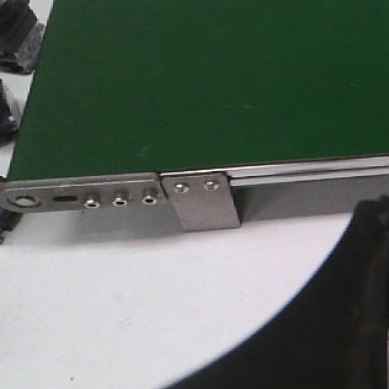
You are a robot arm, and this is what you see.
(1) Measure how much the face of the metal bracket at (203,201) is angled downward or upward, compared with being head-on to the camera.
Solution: downward by 63°
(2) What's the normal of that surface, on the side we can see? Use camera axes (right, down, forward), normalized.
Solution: x=-0.02, y=0.89, z=-0.46
